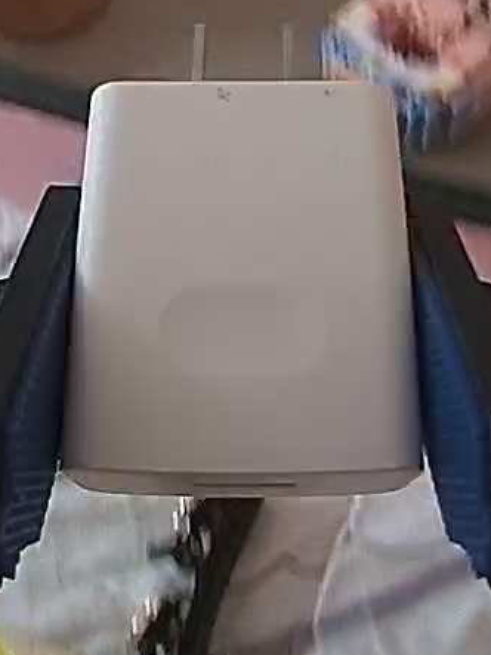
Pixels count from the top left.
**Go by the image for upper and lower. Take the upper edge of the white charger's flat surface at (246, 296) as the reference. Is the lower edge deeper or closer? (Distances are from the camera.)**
closer

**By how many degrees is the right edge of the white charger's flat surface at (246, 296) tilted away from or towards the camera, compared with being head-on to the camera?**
0°

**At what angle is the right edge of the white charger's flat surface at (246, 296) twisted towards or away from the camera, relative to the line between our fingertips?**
1° towards the camera

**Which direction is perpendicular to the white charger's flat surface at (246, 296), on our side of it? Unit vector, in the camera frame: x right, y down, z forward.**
[0.00, -0.29, -0.96]

